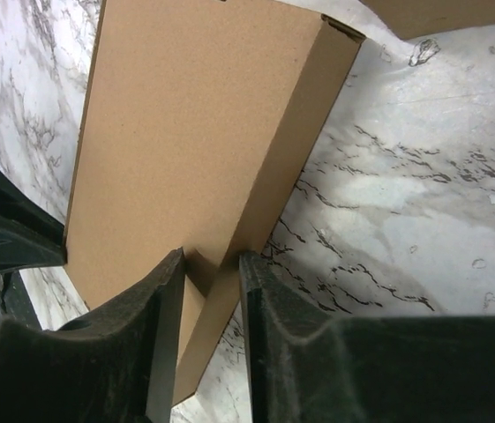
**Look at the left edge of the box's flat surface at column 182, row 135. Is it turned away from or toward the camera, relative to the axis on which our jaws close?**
away from the camera

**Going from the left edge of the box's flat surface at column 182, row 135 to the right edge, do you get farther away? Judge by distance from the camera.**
no

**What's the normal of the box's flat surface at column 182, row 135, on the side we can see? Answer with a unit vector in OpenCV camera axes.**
x=-0.66, y=0.11, z=-0.75

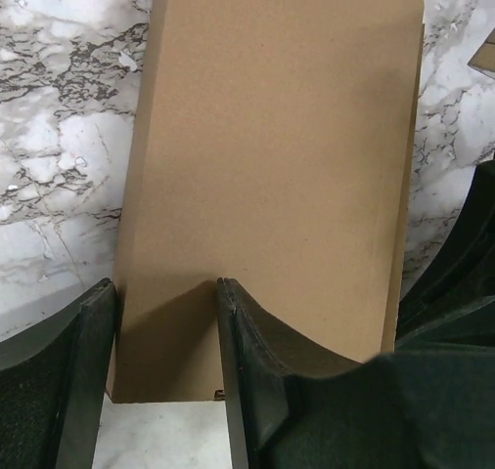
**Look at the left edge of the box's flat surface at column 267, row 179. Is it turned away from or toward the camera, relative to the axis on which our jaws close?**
toward the camera

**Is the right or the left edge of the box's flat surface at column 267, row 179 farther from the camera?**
the right edge

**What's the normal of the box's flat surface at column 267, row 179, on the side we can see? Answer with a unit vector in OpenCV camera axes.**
x=0.51, y=0.02, z=-0.86

